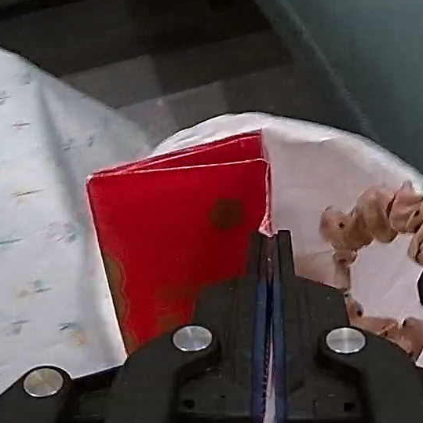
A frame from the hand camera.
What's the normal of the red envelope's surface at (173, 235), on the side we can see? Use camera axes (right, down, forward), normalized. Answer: x=-0.03, y=0.35, z=-0.94
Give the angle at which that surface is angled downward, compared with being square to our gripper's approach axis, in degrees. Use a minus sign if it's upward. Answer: -6
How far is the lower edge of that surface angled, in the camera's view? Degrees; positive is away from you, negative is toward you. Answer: 23
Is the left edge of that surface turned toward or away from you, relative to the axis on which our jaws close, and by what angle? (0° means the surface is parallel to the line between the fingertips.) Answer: 5° toward me.
